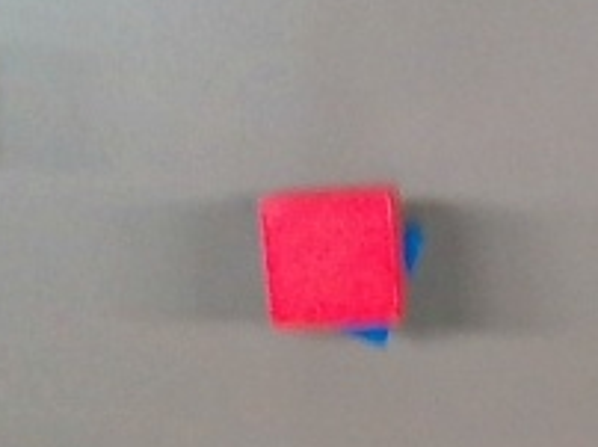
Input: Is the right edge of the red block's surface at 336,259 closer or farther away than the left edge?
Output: Closer.
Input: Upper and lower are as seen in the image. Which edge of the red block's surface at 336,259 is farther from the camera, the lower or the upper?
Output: Lower.
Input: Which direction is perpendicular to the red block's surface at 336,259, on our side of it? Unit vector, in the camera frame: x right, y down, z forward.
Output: (-0.23, 0.13, -0.96)
